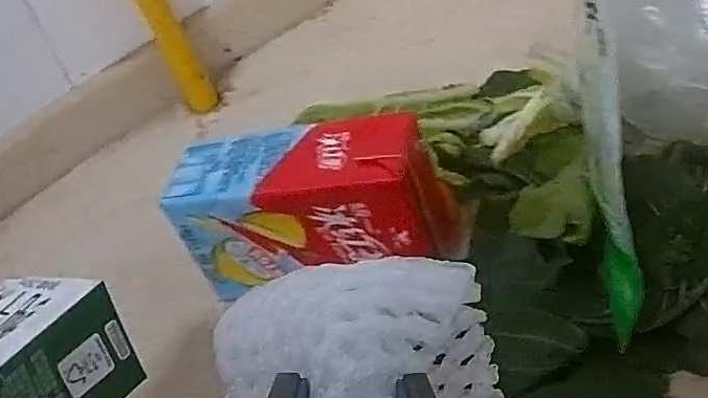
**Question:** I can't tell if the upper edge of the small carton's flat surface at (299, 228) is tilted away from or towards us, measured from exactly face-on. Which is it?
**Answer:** Towards us.

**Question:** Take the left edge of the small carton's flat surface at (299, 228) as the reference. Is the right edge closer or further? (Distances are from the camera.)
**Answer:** Closer.

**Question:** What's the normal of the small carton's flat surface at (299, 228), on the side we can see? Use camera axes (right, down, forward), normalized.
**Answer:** (-0.17, 0.70, -0.70)

